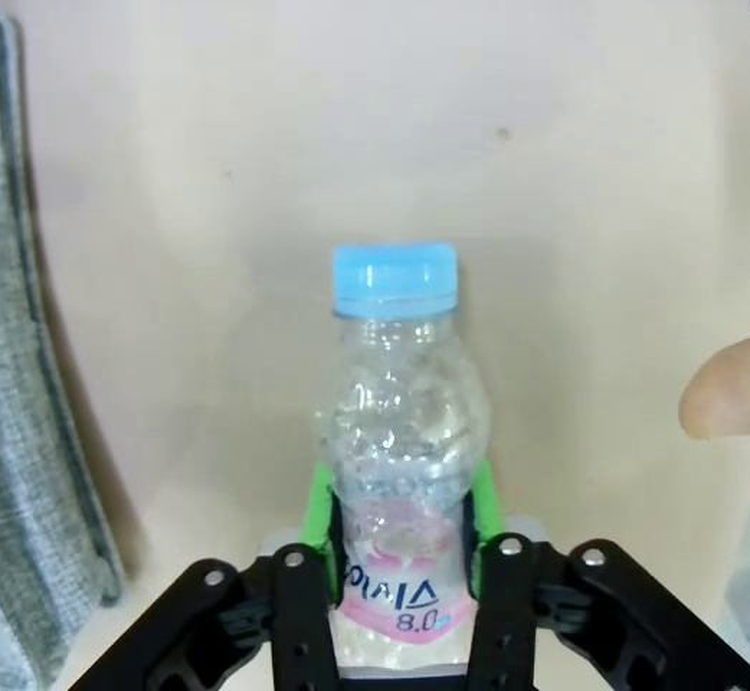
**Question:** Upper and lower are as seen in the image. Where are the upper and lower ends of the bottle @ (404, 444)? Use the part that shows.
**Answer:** (401, 244) and (404, 644)

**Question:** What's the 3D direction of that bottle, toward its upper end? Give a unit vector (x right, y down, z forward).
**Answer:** (-0.01, -1.00, 0.06)

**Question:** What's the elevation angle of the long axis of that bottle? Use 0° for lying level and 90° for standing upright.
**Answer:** 18 degrees.

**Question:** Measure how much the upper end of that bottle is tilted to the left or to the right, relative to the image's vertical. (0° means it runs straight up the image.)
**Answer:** 1 degree to the left.

